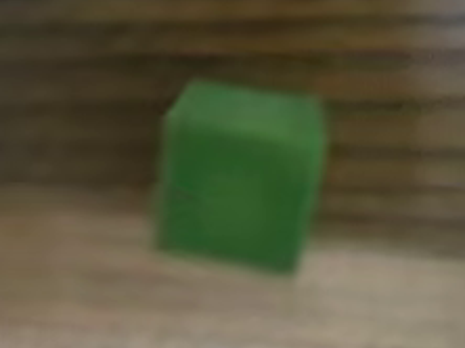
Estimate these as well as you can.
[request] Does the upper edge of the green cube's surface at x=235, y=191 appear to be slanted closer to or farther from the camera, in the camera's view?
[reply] Closer
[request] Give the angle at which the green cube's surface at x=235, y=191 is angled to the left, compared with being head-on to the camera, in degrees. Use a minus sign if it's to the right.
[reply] 3
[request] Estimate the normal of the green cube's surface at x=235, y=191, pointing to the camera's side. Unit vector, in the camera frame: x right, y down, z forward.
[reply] [-0.05, 0.27, -0.96]
